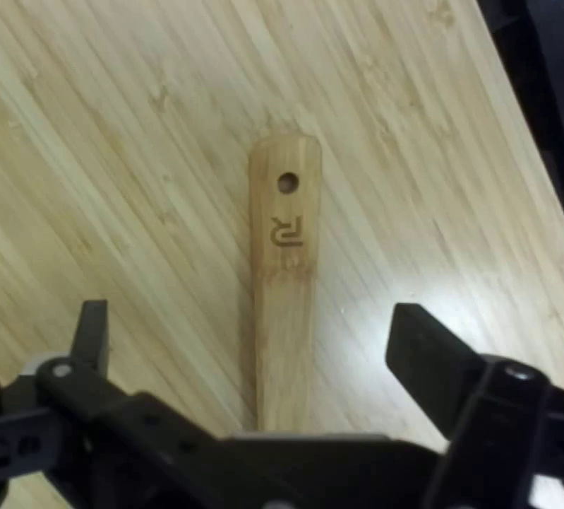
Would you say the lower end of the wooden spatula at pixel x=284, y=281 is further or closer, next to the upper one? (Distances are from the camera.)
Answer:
further
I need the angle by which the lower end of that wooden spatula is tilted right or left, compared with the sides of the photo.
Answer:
0°
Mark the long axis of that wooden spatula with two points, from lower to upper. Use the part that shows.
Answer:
x=285, y=432 and x=283, y=134
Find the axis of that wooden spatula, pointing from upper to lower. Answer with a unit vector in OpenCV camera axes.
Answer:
x=0.01, y=0.95, z=0.31
